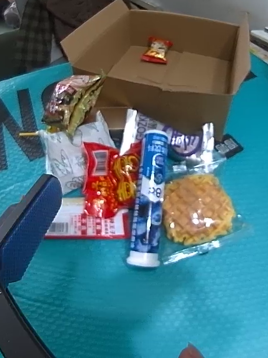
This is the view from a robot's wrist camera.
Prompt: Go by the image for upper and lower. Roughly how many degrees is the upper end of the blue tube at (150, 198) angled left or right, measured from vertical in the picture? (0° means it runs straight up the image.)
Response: right by 6 degrees

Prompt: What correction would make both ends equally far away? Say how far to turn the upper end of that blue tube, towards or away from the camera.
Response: turn it towards the camera by 8 degrees

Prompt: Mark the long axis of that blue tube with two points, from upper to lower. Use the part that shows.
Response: (157, 130) and (143, 267)

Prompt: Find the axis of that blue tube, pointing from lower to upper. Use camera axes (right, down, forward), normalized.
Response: (0.13, -0.97, 0.19)

